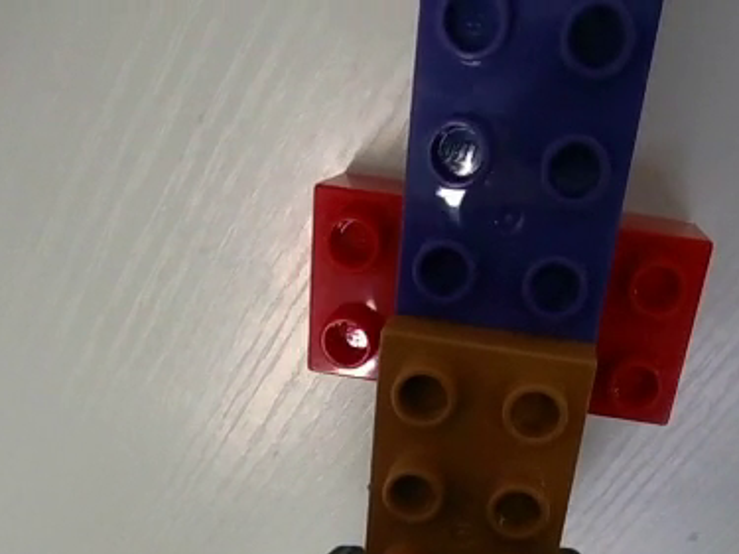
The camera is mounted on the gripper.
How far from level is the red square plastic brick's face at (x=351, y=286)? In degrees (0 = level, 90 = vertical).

5°.

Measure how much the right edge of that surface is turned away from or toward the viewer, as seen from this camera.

17° toward the viewer.

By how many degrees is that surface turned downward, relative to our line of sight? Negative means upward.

16

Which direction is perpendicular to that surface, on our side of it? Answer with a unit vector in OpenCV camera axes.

[-0.27, 0.25, -0.93]

